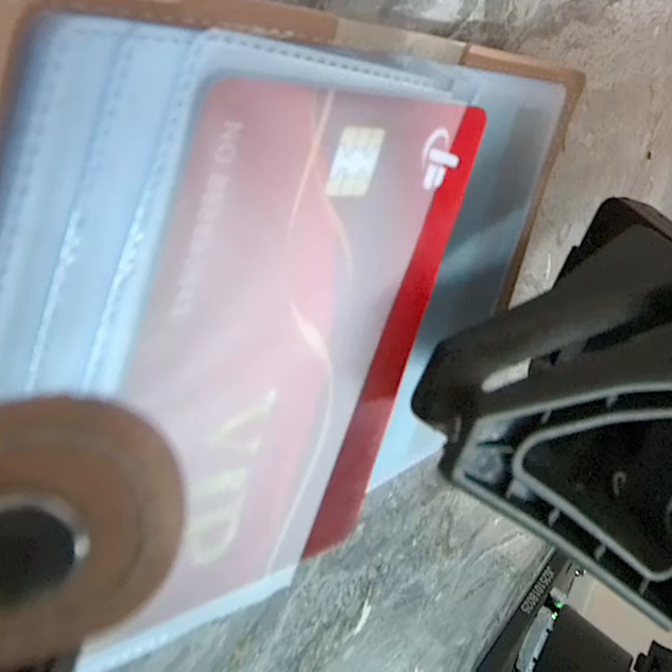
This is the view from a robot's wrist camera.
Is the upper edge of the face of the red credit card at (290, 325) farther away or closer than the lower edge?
closer
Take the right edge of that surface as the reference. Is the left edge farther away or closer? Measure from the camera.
closer
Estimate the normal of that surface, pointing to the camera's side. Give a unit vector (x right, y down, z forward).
[0.69, 0.51, -0.51]
